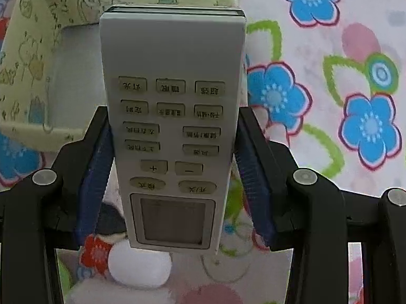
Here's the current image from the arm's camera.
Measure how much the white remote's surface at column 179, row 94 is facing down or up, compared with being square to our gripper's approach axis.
3 degrees down
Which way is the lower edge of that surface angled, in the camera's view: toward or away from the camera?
away from the camera
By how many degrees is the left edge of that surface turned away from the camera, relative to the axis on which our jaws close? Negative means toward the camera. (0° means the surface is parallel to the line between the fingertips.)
7
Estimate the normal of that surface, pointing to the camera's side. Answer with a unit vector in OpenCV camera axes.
[-0.05, 0.62, -0.78]
